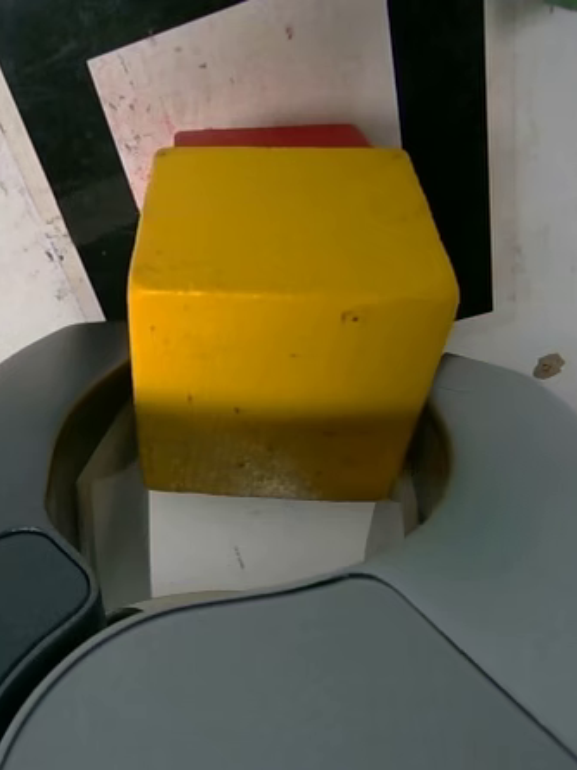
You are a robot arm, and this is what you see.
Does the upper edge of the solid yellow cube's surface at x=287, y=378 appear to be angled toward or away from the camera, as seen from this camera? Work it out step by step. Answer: Normal (right, down, forward): [0.04, 0.60, -0.80]
Result: Toward the camera
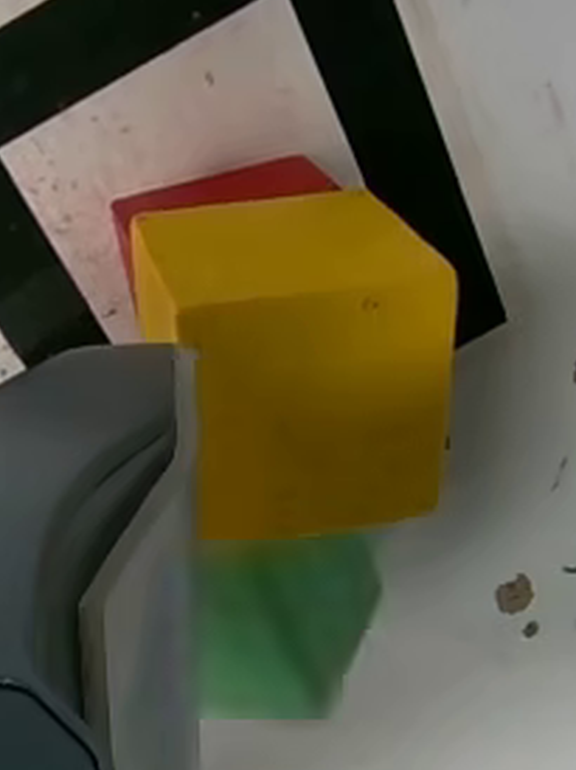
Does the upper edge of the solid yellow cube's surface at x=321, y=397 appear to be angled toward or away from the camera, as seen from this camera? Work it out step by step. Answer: Normal (right, down, forward): [0.28, 0.39, -0.88]
Result: Toward the camera
